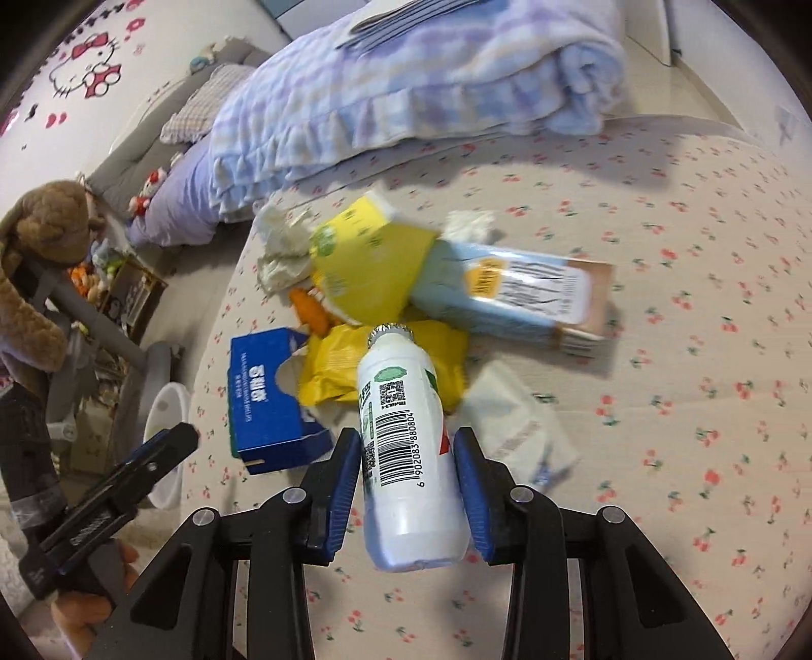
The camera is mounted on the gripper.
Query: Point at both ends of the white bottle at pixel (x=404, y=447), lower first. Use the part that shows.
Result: (x=421, y=569) and (x=389, y=323)
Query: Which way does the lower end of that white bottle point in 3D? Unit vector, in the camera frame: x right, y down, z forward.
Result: (0.12, 0.73, -0.67)
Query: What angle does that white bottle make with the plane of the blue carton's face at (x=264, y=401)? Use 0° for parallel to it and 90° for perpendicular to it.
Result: 8°
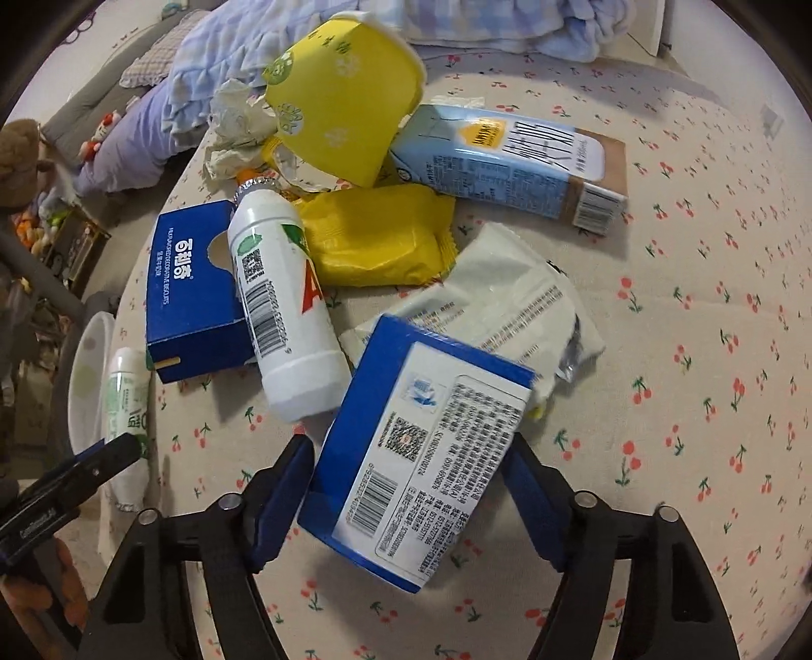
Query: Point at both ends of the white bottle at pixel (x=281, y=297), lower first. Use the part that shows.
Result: (x=318, y=414) and (x=255, y=178)
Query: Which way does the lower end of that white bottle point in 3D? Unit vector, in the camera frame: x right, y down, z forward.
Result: (0.33, 0.94, -0.09)
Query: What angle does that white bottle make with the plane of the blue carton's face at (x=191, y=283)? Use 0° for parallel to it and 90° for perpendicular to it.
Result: 14°
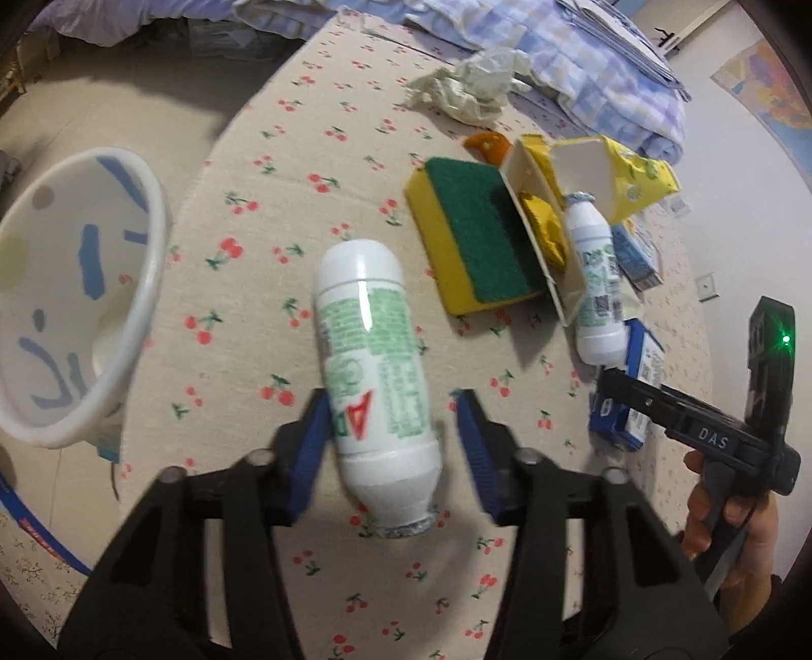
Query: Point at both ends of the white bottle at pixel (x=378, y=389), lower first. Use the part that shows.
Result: (x=411, y=535) and (x=350, y=240)
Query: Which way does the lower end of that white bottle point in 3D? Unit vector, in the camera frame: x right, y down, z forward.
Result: (0.22, 0.95, -0.22)
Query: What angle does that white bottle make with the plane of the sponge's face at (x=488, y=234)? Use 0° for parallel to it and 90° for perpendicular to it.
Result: 4°
